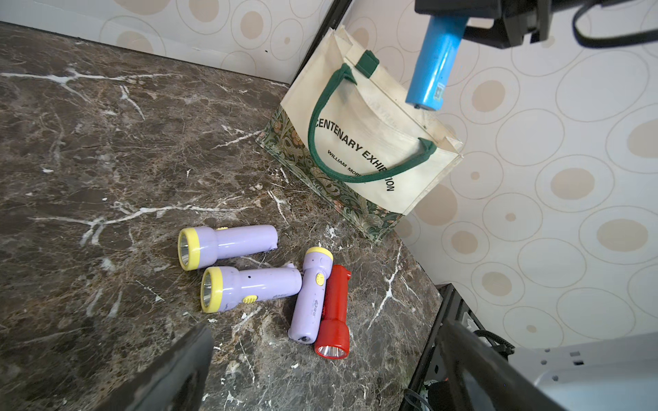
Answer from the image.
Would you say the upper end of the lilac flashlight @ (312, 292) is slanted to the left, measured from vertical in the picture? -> No.
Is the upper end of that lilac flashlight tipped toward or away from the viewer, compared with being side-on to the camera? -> Away.
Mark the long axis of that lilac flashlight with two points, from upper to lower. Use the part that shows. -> (321, 247) and (301, 343)
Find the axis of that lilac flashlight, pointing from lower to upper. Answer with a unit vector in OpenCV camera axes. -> (0.15, -0.70, 0.70)
